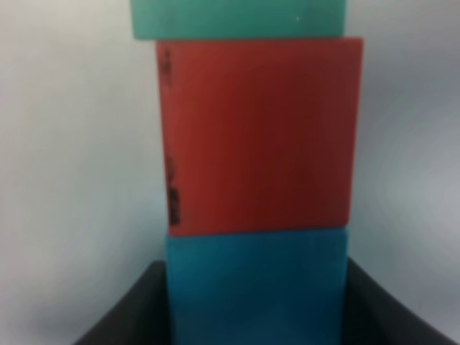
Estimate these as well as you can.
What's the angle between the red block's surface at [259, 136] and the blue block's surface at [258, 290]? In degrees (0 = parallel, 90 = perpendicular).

3°

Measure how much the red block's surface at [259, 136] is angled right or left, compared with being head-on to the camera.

right by 10°

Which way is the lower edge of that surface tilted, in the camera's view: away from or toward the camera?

away

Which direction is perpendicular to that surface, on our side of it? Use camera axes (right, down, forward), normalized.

x=0.11, y=0.27, z=-0.96

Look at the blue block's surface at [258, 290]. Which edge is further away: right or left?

right

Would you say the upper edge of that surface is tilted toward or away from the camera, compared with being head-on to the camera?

toward

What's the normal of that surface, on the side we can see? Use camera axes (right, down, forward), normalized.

x=0.10, y=0.22, z=-0.97

